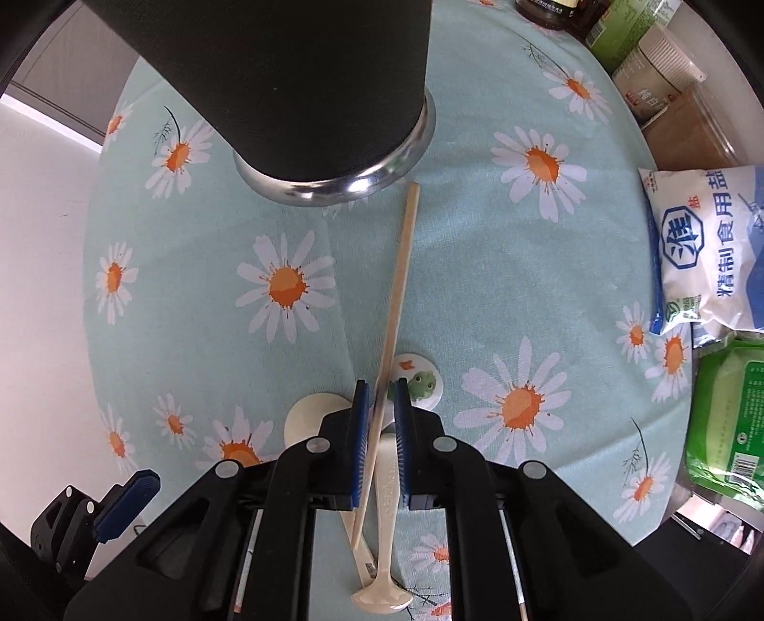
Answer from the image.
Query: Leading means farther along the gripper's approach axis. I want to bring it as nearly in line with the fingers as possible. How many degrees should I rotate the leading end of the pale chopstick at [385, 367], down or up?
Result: turn it down by 73°
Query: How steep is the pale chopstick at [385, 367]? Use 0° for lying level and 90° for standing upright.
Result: 3°
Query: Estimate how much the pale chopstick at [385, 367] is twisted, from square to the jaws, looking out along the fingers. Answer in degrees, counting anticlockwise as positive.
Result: -9
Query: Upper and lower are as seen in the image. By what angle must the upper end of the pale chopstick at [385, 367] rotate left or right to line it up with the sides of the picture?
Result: turn it left by 9°
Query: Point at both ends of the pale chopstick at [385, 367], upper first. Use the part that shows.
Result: [413, 182] and [354, 549]
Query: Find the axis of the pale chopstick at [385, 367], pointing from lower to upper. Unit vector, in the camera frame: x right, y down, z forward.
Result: (0.16, -0.99, 0.06)
